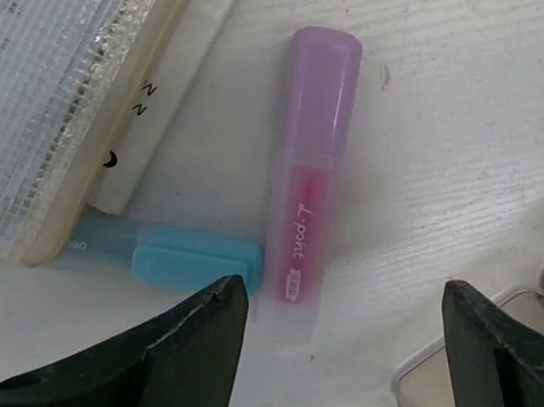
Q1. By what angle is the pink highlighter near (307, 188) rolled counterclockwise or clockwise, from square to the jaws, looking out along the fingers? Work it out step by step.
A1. Ends: upper (333, 30); lower (282, 341)
Axis, lower to upper (right, down, forward): x=0.14, y=-0.95, z=-0.30
Fingers: x=0.12, y=-0.74, z=0.66
Result: Clockwise by 13 deg

